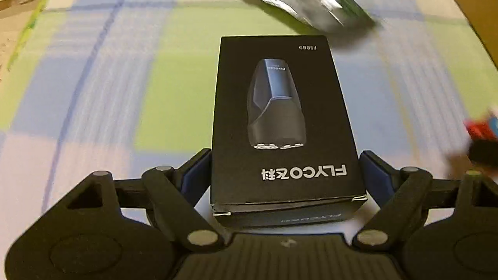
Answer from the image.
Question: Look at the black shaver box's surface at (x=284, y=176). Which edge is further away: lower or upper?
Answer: the upper edge

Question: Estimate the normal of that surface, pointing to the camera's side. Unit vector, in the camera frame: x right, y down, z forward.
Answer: x=-0.06, y=-0.46, z=-0.88

